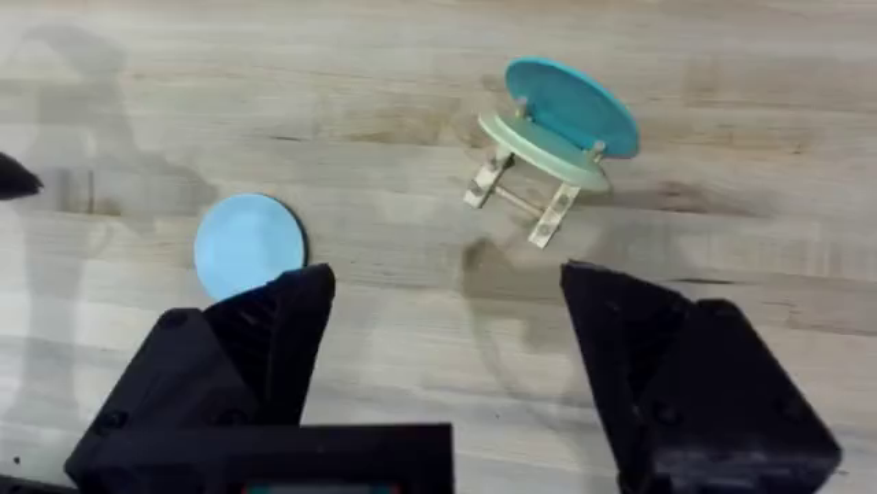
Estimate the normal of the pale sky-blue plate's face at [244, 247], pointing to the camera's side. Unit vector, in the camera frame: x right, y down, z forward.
(-0.18, 0.01, -0.98)
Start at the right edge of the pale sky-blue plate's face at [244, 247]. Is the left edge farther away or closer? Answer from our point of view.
farther away
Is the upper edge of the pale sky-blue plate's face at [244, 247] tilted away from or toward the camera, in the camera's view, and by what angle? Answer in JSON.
{"direction": "toward", "degrees": 1}
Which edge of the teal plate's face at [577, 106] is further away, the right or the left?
left
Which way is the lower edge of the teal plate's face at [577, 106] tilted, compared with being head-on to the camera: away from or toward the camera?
away
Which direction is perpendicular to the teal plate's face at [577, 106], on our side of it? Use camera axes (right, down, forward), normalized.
(-0.56, 0.82, -0.13)
